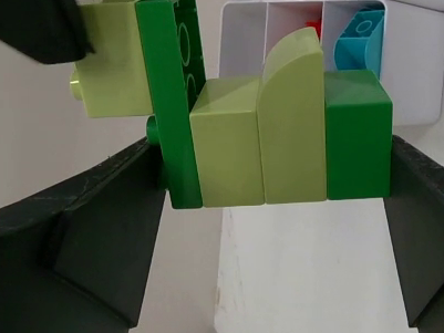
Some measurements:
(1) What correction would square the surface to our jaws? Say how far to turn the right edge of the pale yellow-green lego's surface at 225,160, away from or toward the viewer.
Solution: turn it toward the viewer by 4°
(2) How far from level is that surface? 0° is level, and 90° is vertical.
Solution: 63°
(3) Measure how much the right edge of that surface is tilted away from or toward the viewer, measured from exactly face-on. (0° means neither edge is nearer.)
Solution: toward the viewer by 4°
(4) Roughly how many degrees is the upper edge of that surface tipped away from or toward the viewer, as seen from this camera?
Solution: toward the viewer by 20°
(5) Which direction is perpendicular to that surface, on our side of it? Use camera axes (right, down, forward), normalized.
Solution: (-0.07, 0.35, -0.93)
